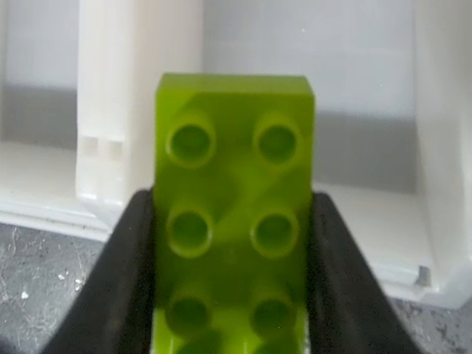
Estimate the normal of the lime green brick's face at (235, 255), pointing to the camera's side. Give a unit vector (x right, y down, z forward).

(-0.01, 0.37, -0.93)

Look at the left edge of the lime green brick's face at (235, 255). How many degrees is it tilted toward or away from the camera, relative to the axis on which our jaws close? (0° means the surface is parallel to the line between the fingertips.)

2 deg away from the camera.

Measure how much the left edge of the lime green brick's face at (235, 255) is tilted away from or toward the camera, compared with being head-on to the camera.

1 deg away from the camera.

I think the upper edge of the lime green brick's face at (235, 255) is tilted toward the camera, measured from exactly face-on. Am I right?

Yes.

